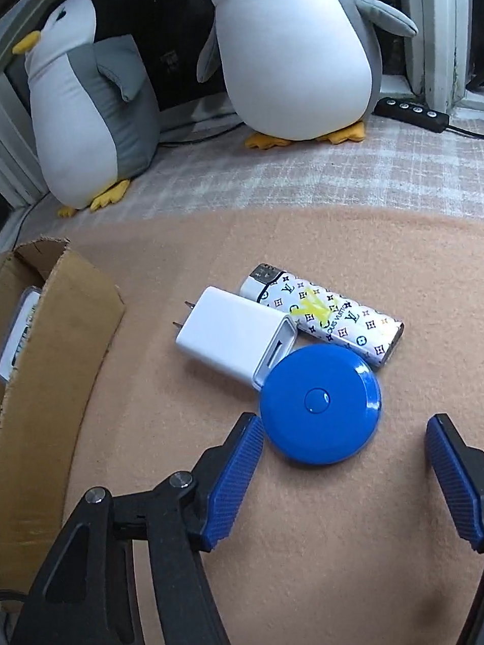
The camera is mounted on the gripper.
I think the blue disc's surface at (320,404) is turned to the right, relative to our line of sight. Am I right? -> No
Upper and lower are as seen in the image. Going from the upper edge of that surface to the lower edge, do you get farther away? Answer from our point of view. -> No
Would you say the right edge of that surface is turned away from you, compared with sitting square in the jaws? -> No
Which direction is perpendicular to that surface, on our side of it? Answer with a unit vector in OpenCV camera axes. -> x=-0.42, y=-0.44, z=-0.80
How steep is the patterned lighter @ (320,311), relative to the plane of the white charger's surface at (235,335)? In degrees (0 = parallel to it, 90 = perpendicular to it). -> 1°
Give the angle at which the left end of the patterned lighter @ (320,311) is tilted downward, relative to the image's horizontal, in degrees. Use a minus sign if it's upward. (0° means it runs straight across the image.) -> -27
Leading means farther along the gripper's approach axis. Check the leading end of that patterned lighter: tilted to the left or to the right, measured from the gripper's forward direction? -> Left
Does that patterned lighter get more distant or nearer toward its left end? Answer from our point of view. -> More distant
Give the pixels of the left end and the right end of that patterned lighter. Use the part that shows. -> (247,274) and (394,349)
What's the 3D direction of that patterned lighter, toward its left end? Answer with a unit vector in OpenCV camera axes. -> x=-0.69, y=-0.43, z=0.58
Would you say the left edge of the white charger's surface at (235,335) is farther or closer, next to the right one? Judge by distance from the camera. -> Farther
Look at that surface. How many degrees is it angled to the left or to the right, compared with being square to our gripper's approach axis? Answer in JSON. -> {"direction": "left", "degrees": 8}
